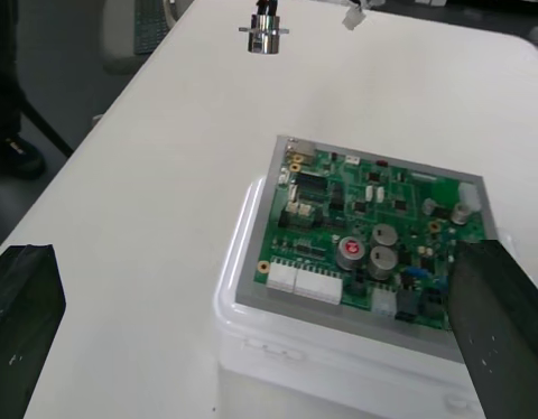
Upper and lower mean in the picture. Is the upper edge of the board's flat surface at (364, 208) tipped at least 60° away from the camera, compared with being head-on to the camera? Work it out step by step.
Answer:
Normal (right, down, forward): (0.07, -0.61, -0.79)
Result: no
